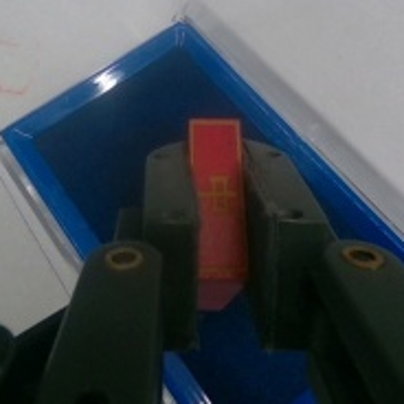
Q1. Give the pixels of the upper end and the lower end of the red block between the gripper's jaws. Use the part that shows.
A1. (215, 118) and (225, 308)

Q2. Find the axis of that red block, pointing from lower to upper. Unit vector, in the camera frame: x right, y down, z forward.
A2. (-0.03, -0.94, 0.33)

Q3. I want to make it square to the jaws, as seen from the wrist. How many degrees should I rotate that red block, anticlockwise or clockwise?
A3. turn it 1° clockwise

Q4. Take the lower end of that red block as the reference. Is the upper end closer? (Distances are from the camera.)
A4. no

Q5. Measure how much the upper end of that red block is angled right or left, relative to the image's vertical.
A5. 3° left

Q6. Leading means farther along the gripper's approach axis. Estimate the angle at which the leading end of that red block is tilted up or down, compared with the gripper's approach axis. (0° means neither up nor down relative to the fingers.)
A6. 47° up

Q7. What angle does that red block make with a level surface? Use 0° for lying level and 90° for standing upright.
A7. 0°

